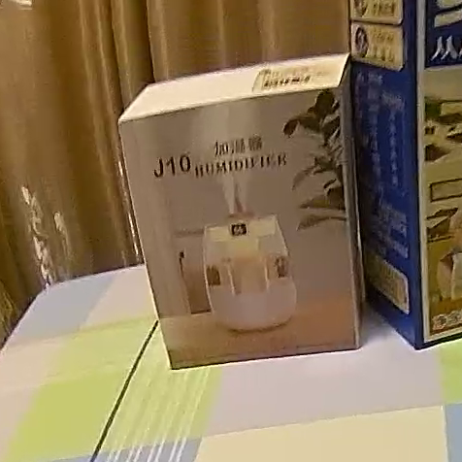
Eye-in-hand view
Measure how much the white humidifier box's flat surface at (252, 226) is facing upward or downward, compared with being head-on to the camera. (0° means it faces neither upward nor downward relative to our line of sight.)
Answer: Down by 21 degrees
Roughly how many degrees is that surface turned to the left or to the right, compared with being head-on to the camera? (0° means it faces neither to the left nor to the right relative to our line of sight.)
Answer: Left by 10 degrees
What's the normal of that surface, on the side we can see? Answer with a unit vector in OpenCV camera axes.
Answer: x=-0.18, y=0.37, z=-0.91
